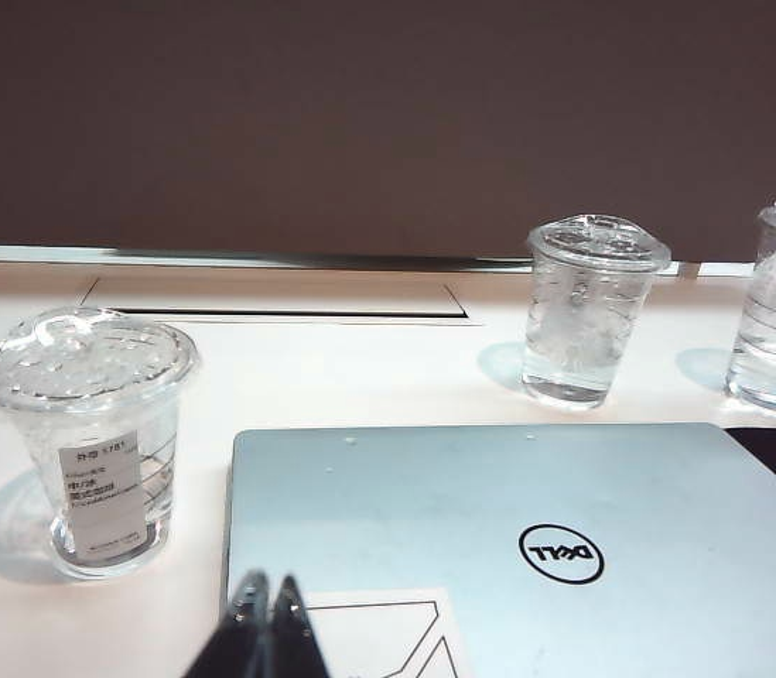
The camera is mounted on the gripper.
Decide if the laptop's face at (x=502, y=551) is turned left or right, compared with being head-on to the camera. Right
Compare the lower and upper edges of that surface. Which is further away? The upper edge
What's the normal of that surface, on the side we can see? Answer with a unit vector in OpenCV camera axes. (0.09, -0.90, -0.43)
